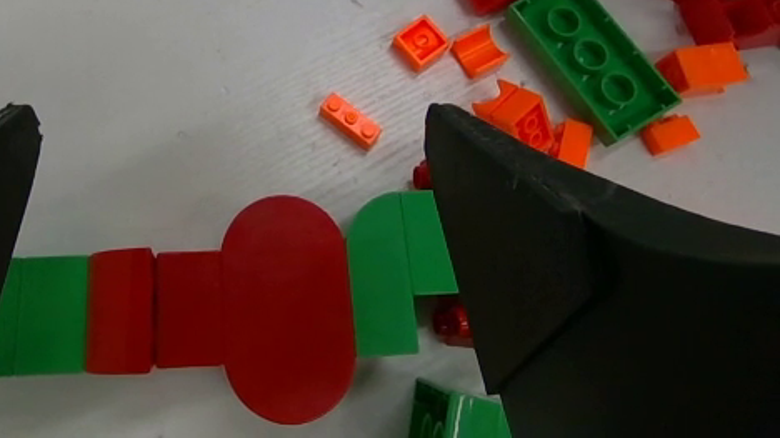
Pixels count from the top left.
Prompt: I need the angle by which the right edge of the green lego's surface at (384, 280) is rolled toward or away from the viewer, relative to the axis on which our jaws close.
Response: 1 degree away from the viewer.

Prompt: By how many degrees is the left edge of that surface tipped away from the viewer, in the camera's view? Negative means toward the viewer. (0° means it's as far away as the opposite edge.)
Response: -11

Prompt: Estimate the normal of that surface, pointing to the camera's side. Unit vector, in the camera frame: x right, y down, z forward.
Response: (0.20, -0.13, -0.97)

